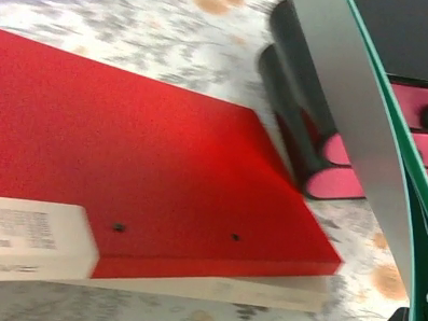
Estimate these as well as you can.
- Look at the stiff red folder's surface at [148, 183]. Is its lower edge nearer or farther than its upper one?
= Nearer.
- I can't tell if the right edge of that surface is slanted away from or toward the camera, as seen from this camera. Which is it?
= Away.
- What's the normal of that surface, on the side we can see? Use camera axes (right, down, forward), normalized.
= (0.46, -0.73, -0.51)
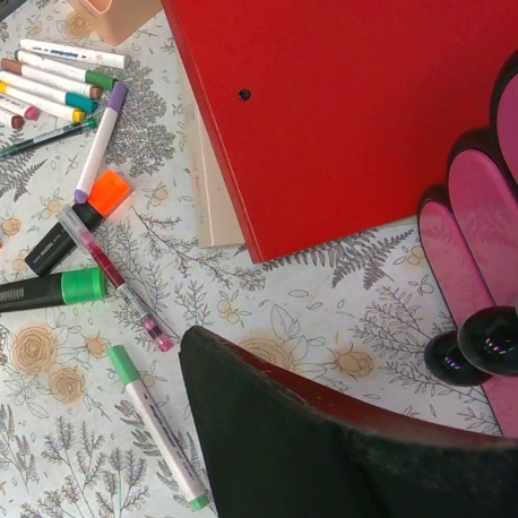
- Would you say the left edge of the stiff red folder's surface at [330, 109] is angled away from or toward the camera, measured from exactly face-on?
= Toward.
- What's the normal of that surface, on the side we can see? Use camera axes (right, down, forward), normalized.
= (0.22, -0.02, -0.98)
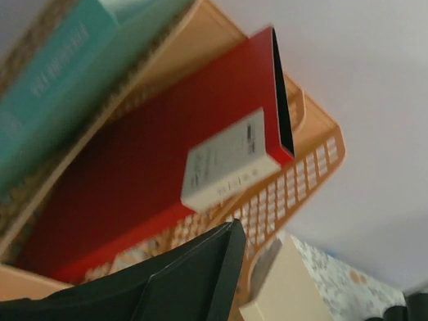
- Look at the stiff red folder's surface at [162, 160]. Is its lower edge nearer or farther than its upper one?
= Nearer.
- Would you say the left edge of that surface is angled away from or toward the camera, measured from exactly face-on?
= Away.
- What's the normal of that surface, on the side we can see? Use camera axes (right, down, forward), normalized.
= (-0.65, -0.58, -0.50)
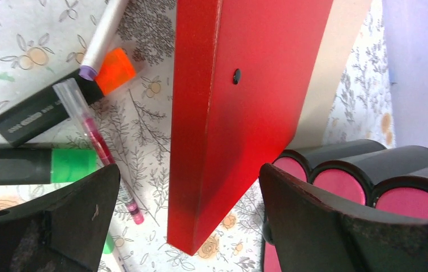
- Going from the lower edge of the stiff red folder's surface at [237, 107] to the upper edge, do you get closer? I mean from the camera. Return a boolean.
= True
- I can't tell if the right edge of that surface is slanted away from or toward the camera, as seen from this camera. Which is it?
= Away.
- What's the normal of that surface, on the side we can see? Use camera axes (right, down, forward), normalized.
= (0.87, 0.28, -0.41)
